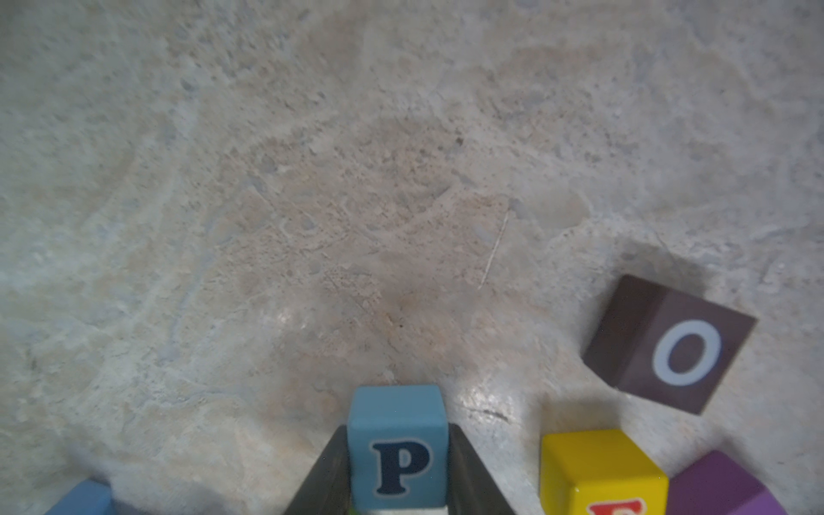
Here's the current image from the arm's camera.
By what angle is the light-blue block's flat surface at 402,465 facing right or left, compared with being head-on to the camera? Right by 2 degrees
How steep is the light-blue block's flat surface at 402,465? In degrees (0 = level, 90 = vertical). 8 degrees
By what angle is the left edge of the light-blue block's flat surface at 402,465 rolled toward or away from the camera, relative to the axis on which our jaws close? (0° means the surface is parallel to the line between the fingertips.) Toward the camera by 1 degree
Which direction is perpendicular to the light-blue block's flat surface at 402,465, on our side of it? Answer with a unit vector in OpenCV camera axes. x=0.05, y=0.06, z=-1.00
